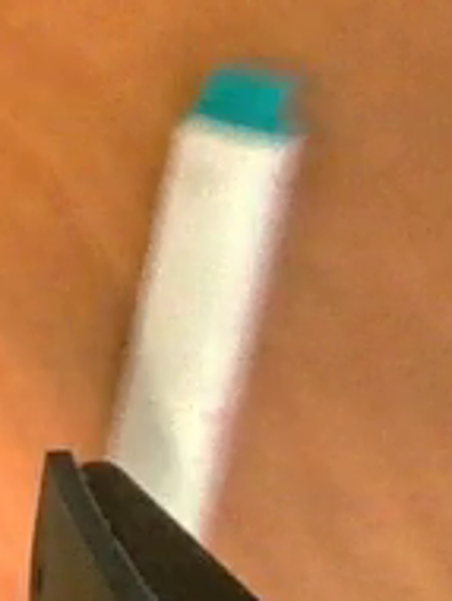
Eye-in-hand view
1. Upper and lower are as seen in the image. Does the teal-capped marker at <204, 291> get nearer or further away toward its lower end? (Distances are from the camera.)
Further away
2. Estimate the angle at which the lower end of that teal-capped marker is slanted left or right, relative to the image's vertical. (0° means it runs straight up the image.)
13 degrees left
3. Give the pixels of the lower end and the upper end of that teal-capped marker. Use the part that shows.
<150, 521> and <255, 66>
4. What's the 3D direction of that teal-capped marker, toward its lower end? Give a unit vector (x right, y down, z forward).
[-0.23, 0.94, 0.25]
